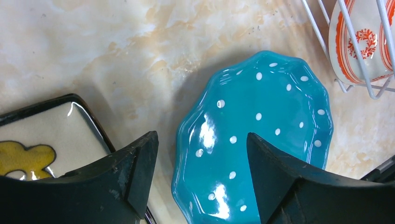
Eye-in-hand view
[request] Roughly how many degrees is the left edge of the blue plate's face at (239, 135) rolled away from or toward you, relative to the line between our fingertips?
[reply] toward me by 25 deg
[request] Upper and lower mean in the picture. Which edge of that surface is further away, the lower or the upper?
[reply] the lower edge
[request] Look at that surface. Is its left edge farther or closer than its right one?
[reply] closer
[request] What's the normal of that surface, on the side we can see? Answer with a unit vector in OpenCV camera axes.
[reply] (0.42, 0.17, -0.89)
